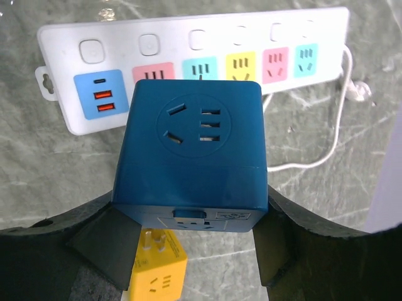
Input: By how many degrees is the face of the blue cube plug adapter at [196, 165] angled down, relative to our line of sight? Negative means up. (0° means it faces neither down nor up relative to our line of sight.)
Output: -23
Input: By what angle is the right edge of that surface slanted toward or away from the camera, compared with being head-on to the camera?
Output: 2 deg toward
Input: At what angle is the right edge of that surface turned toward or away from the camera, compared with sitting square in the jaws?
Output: 1 deg away
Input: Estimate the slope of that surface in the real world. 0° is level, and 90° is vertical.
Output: 56 deg
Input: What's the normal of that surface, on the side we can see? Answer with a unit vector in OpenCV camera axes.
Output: x=-0.01, y=-0.44, z=-0.90
